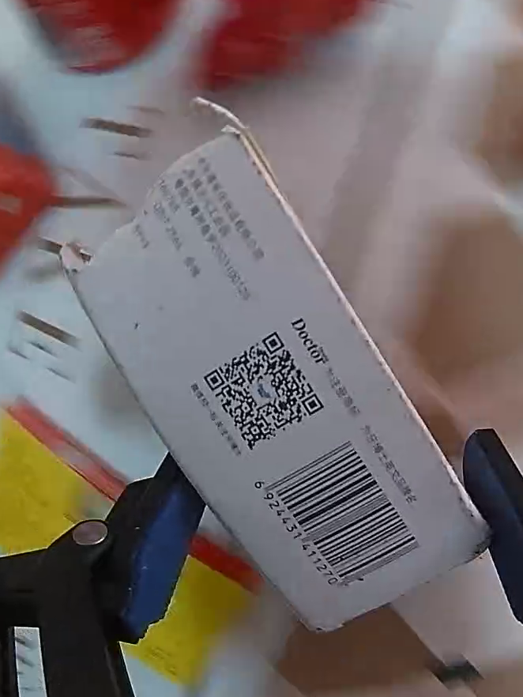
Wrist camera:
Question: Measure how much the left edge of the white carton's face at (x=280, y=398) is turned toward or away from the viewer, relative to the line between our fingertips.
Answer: 0°

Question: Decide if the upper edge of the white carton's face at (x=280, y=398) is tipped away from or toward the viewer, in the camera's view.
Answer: toward

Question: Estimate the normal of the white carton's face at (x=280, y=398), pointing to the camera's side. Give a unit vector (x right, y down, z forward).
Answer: (-0.14, 0.15, -0.98)

